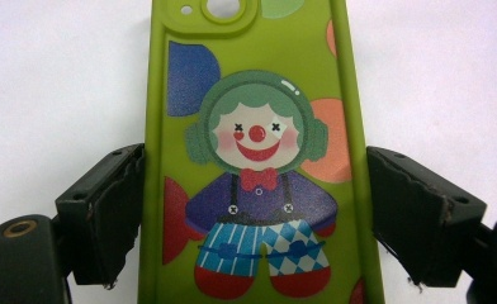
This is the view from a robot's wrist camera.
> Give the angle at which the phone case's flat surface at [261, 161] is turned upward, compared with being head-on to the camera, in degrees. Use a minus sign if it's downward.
10
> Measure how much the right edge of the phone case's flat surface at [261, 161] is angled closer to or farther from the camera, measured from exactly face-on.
7° farther from the camera
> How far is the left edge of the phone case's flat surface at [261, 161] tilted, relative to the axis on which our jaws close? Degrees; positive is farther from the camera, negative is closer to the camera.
0
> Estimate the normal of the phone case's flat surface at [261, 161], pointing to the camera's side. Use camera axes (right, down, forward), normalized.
(0.08, -0.21, -0.97)
